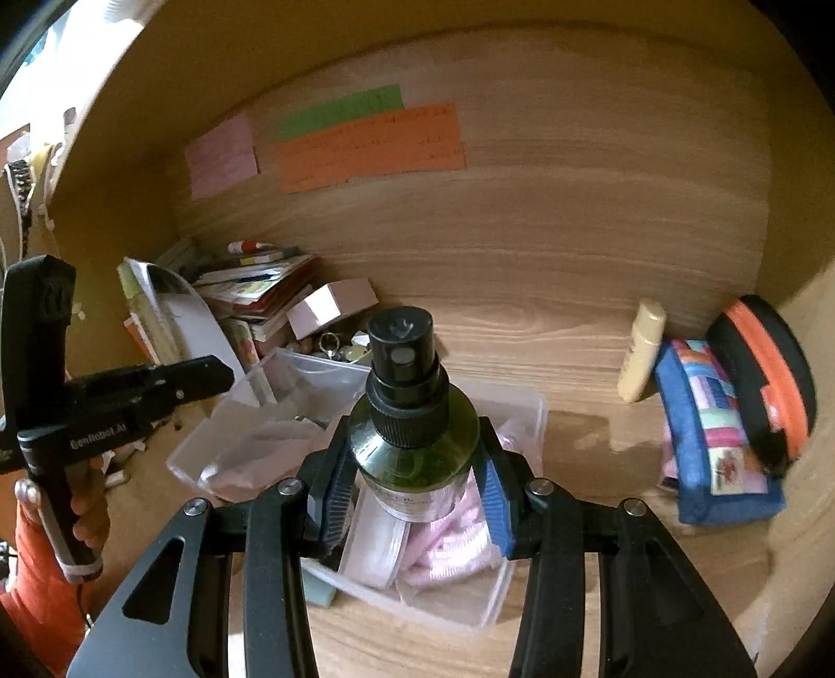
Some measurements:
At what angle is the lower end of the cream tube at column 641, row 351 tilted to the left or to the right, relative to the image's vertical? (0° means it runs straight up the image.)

17 degrees left

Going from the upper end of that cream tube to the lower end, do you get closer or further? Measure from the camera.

Further

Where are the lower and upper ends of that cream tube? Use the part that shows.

column 624, row 400 and column 655, row 300

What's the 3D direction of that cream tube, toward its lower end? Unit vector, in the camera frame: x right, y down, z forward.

[0.14, 0.82, 0.56]

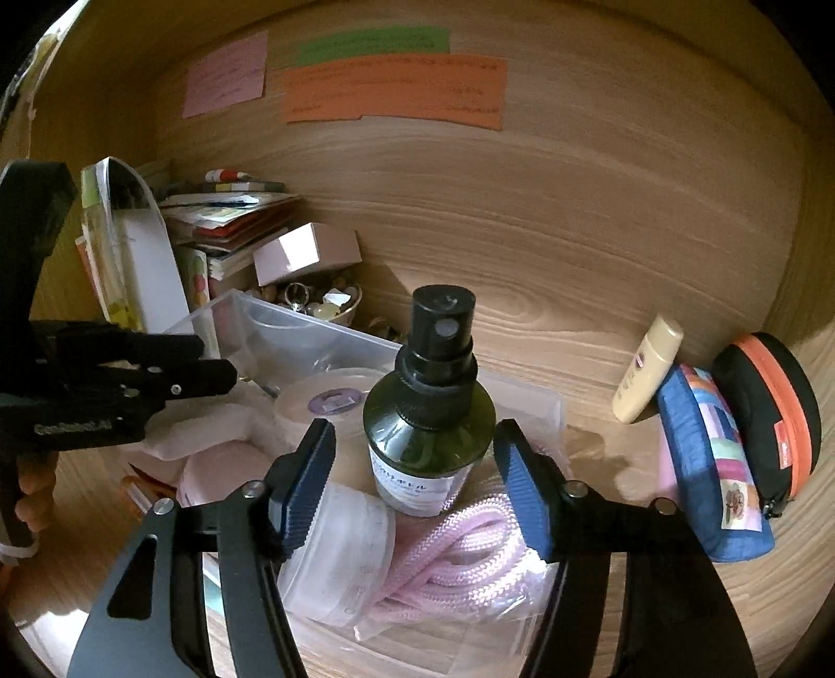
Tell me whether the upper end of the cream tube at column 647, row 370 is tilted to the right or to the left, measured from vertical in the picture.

Right

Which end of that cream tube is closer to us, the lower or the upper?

Upper

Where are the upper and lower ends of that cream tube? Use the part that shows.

column 672, row 319 and column 619, row 419

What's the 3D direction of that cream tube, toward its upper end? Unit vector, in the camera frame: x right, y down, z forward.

[0.07, -0.83, -0.56]

